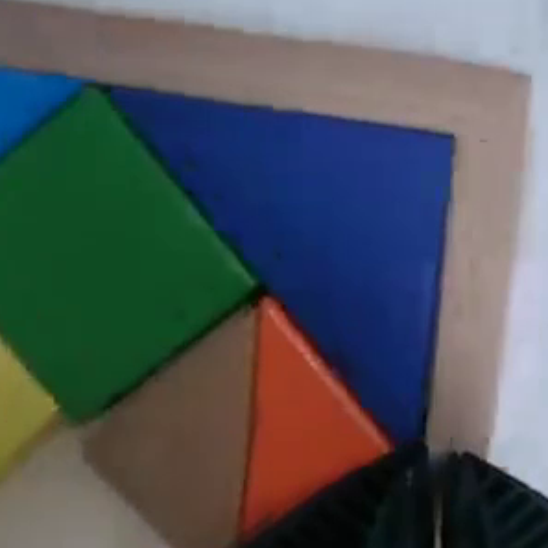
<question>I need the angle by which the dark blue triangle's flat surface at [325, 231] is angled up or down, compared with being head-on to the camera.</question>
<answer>down by 3°</answer>
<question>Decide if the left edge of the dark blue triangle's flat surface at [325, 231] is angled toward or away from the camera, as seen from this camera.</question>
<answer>away</answer>
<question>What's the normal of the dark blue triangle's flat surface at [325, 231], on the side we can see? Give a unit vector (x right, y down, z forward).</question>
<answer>[-0.25, 0.11, -0.96]</answer>
